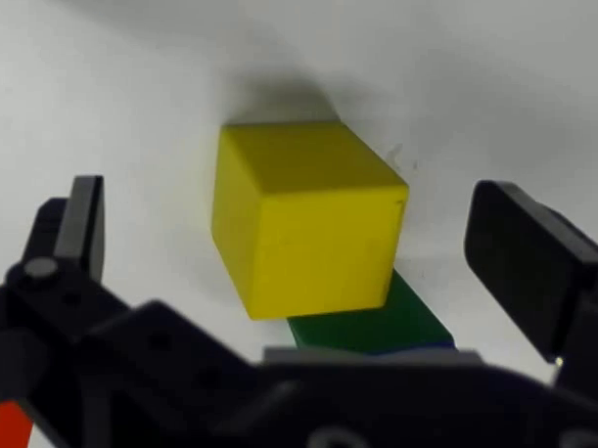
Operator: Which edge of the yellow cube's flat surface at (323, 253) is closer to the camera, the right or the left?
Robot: left
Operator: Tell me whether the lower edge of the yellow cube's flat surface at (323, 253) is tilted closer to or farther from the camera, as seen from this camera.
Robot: farther
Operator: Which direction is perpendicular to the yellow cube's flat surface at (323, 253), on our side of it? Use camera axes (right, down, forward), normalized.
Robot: (0.35, 0.54, -0.77)
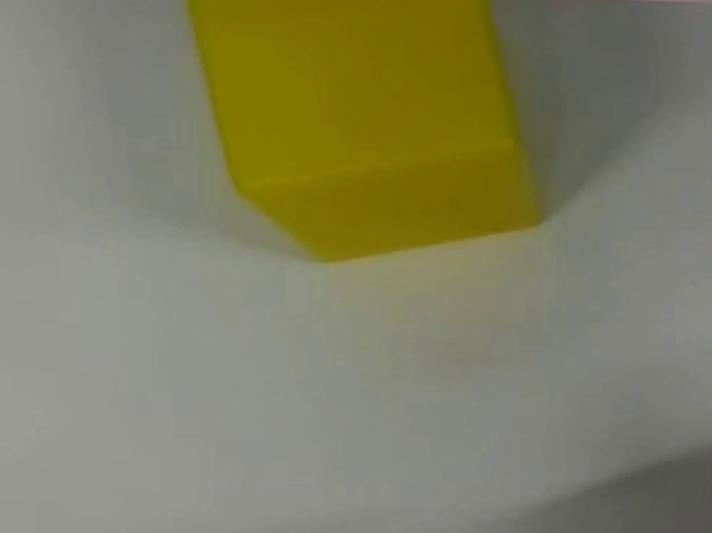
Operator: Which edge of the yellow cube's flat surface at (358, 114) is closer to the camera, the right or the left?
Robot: right
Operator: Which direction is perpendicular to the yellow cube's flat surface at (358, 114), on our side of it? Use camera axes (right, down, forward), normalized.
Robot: (-0.25, -0.23, -0.94)
